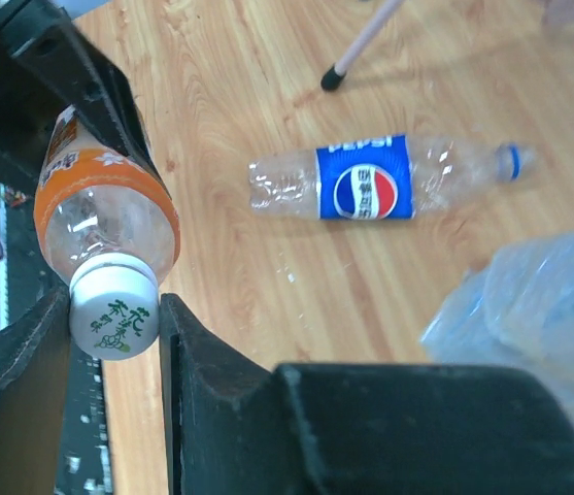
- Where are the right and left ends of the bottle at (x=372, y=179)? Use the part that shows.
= (x=533, y=168) and (x=250, y=187)
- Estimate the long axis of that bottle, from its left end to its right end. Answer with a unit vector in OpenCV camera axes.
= [1.00, -0.04, 0.08]
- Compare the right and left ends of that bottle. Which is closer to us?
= Left
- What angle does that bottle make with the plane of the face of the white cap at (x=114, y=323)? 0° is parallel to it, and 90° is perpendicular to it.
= 12 degrees
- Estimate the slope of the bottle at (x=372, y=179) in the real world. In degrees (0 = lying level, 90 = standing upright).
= 9 degrees
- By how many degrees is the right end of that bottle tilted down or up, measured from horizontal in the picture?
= Up by 4 degrees
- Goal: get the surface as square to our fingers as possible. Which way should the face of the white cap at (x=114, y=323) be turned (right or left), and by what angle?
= Turn it right by 1 degree
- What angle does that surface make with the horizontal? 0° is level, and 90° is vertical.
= 46 degrees
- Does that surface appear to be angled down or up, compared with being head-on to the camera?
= Down
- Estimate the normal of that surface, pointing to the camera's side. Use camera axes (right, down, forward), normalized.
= [0.29, 0.32, -0.90]
